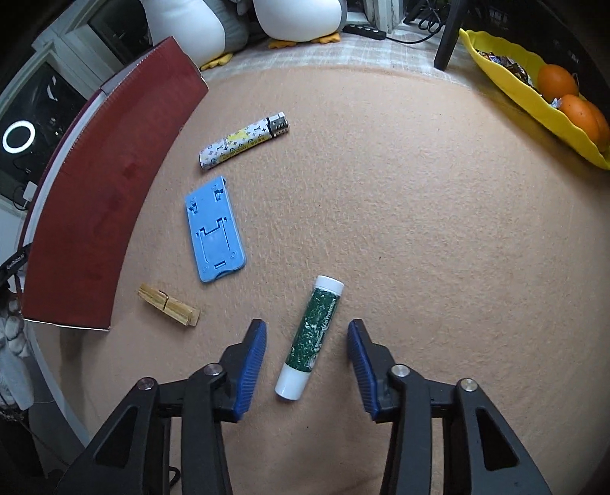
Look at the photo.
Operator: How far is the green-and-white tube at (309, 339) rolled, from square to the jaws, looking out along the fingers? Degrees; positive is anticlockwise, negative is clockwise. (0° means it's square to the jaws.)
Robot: -23
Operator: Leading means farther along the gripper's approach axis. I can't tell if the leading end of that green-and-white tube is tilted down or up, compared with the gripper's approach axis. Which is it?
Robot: Up
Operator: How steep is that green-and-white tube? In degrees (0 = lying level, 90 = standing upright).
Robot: 1°
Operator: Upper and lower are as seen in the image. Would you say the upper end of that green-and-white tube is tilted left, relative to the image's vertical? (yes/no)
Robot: No
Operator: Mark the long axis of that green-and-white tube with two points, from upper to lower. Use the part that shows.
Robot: (332, 278) and (284, 398)
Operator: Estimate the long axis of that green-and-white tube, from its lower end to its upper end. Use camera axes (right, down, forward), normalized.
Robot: x=0.37, y=-0.90, z=0.23
